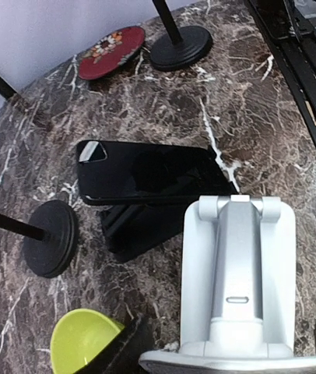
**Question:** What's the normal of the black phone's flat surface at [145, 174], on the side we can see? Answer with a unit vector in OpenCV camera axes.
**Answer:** [0.32, -0.65, -0.68]

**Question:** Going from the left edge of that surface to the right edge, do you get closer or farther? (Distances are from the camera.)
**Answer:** Farther.

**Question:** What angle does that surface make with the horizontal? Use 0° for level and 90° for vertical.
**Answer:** 49 degrees.

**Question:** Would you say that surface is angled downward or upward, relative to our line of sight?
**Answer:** Up.

